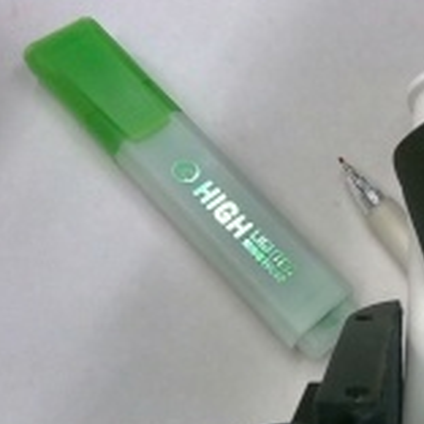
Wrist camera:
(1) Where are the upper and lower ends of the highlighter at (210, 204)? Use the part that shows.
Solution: (49, 31) and (338, 342)
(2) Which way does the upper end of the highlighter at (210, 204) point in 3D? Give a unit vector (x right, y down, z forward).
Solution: x=-0.62, y=-0.70, z=0.37
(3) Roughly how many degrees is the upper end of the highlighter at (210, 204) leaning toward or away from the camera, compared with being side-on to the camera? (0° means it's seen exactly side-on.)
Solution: 24 degrees away.
